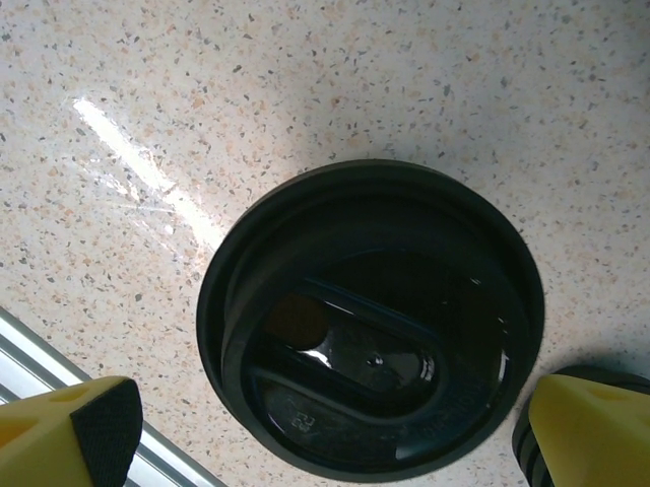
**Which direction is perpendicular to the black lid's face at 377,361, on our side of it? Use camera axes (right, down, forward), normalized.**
[-0.04, 0.31, -0.95]

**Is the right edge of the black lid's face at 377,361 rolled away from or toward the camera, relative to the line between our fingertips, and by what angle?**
1 degree toward

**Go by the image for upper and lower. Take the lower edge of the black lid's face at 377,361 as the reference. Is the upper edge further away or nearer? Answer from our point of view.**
nearer

